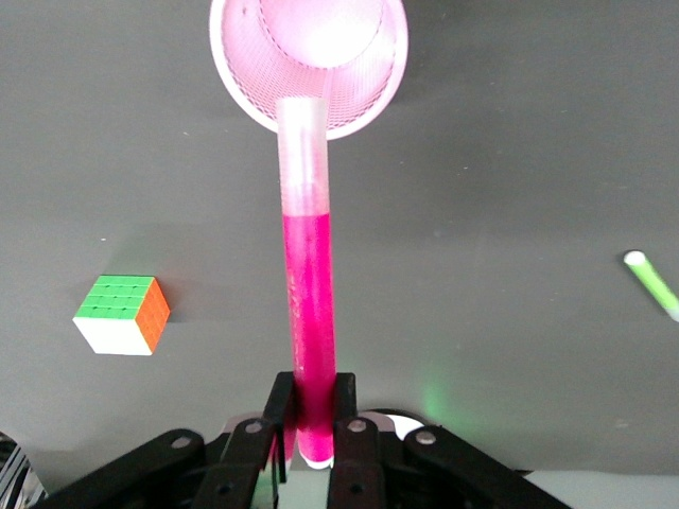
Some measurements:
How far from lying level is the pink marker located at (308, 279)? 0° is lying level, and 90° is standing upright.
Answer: 28 degrees
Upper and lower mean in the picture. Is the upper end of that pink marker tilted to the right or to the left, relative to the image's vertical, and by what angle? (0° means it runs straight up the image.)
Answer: 4 degrees left
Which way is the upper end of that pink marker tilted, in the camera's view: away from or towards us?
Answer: towards
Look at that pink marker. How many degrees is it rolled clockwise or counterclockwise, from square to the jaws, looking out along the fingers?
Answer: 1 degree CCW
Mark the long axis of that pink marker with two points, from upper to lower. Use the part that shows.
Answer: (297, 97) and (321, 468)
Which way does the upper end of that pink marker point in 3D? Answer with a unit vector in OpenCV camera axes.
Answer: x=-0.04, y=-0.97, z=-0.24
